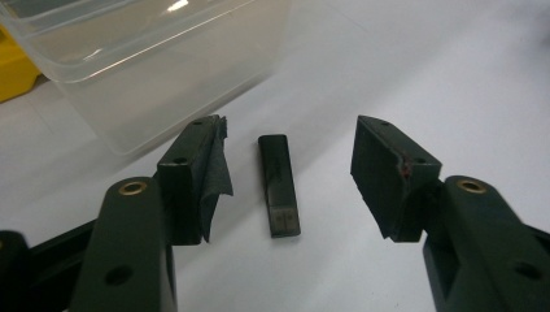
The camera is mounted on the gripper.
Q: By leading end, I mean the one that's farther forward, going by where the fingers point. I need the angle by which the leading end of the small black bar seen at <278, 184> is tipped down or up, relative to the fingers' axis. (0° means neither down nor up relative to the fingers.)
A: 46° up
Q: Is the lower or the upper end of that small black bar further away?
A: Upper
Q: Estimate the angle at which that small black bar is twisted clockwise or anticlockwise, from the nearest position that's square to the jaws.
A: 10° anticlockwise
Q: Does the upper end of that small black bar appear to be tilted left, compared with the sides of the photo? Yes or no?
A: Yes
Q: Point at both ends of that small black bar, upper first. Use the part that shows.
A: <271, 134> and <286, 236>
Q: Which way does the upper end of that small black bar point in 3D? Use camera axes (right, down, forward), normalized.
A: [-0.13, -0.89, 0.44]
